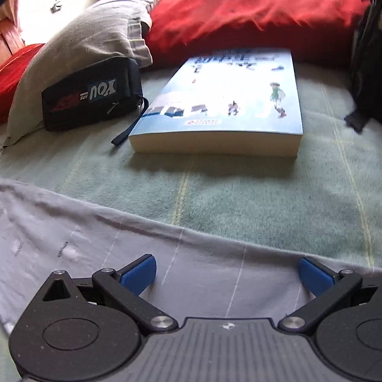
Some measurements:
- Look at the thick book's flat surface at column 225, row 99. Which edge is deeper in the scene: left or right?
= left
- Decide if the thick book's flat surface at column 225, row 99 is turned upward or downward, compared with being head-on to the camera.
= up
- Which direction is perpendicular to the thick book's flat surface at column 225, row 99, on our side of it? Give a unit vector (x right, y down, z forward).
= x=-0.26, y=-0.60, z=-0.76
